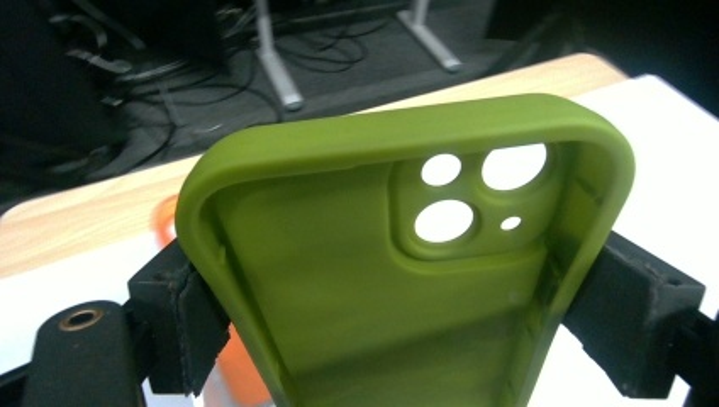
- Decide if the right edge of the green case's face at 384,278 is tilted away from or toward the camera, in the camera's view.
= away
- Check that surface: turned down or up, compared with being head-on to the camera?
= down
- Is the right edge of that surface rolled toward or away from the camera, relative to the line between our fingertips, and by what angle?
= away by 5 degrees
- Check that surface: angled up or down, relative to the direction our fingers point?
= down
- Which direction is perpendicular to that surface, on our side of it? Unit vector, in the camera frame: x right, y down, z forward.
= x=0.09, y=0.55, z=-0.83
